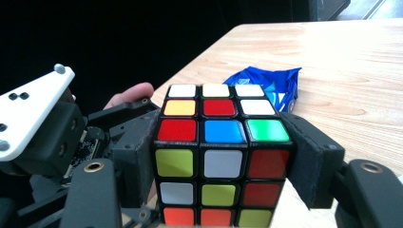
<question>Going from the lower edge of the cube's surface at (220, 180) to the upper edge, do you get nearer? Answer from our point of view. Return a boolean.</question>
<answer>True</answer>
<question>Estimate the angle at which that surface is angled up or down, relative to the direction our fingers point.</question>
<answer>12 degrees down</answer>
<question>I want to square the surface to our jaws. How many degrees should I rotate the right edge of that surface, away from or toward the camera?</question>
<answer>Turn it 1 degree toward the camera</answer>
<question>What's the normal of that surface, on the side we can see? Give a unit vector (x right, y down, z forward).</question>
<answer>[0.02, 0.49, -0.87]</answer>
